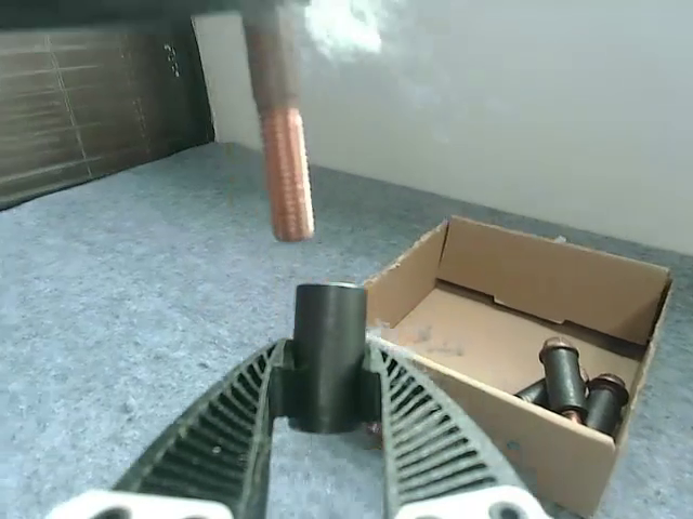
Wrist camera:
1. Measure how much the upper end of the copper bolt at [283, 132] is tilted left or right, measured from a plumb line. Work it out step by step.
Ends: upper [266, 8]; lower [298, 241]
Axis, lower to upper (right, down, forward): (-0.11, -0.97, -0.21)
Up: (-0.07, -0.86, -0.50)
Result: 0 deg
